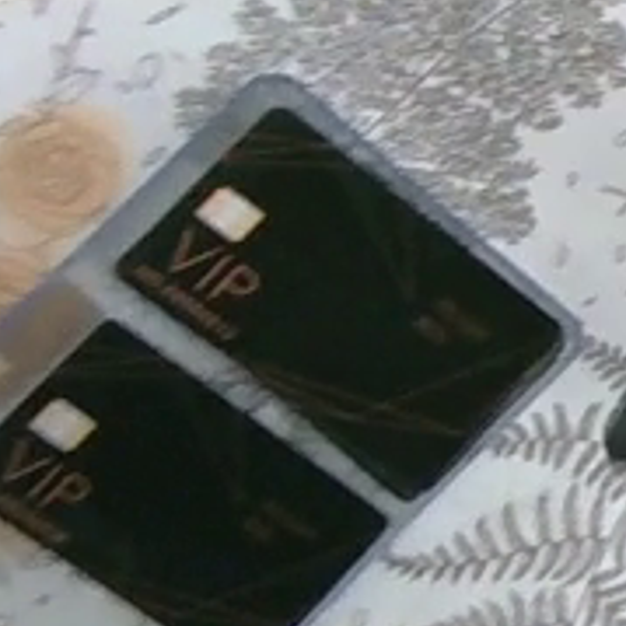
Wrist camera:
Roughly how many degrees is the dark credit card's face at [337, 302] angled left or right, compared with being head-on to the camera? 10° left
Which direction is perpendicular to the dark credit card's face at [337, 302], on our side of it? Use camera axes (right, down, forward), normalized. [-0.19, -0.02, -0.98]
